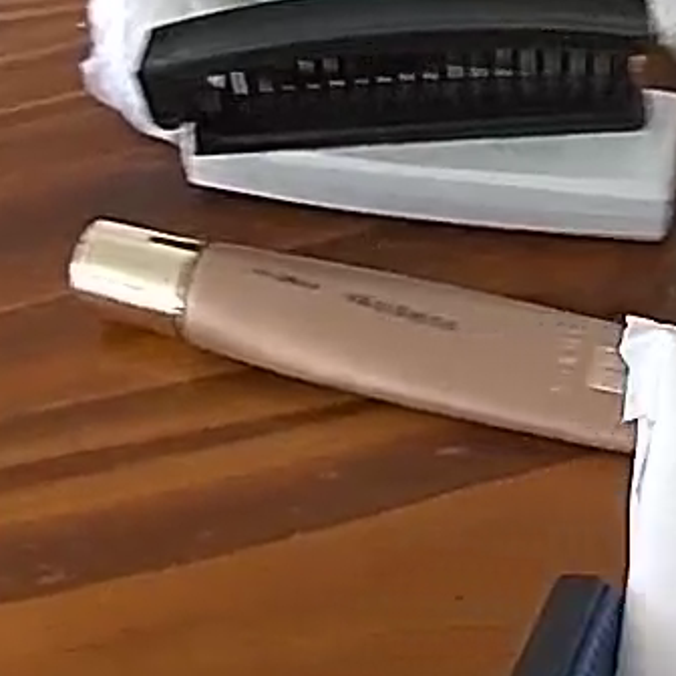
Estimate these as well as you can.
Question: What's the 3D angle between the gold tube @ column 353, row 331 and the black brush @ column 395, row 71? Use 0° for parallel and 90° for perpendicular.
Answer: 19 deg

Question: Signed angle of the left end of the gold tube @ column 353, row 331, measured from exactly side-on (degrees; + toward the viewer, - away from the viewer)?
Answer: -16

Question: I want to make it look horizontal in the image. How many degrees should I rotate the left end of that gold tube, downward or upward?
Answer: turn it downward by 15 deg

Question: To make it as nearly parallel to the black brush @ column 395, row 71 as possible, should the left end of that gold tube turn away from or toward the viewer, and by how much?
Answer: turn it toward the viewer by 7 deg

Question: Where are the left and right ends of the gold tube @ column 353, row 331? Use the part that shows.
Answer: column 70, row 254 and column 640, row 402

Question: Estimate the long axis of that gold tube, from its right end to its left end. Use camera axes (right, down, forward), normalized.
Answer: (-0.94, -0.23, 0.27)

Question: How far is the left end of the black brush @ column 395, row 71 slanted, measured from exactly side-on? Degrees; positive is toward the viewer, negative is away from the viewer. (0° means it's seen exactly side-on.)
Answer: -6

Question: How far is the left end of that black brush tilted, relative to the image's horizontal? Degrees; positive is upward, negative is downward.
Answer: -4

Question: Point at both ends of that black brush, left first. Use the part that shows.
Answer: column 138, row 95 and column 655, row 55

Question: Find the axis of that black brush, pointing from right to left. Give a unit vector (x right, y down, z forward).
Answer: (-0.98, 0.08, 0.16)

